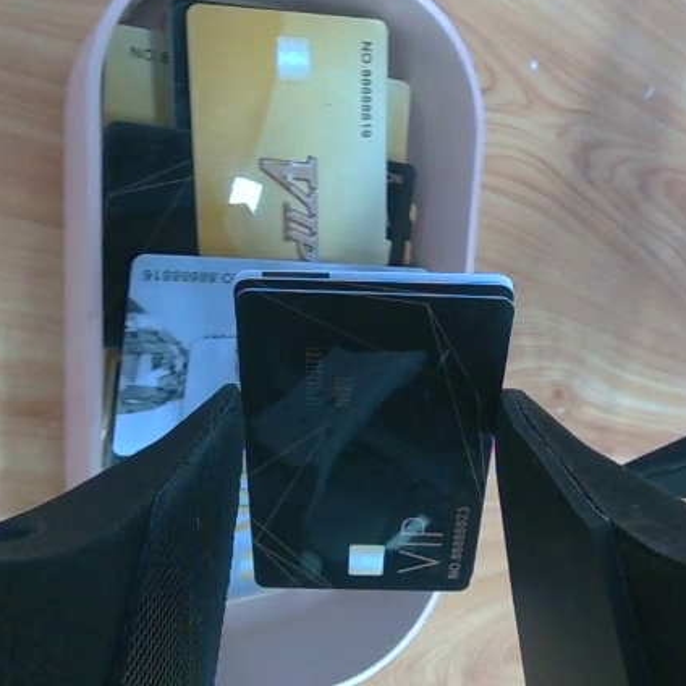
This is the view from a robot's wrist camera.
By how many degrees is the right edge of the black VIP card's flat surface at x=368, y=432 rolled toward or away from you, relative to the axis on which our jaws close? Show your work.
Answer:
Normal (right, down, forward): [-0.01, 0.48, -0.88]
Line between the fingertips: [1.00, 0.02, -0.06]
Result: away by 3°
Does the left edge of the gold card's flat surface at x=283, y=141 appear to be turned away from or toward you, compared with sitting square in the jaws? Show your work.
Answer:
Normal (right, down, forward): [0.46, 0.27, -0.85]
Line between the fingertips: [1.00, 0.02, -0.06]
Result: toward
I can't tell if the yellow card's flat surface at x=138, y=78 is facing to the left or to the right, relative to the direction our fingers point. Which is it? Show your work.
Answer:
Normal (right, down, forward): [0.19, 0.17, -0.97]
Fingers: [0.05, -0.80, 0.60]
Result: right
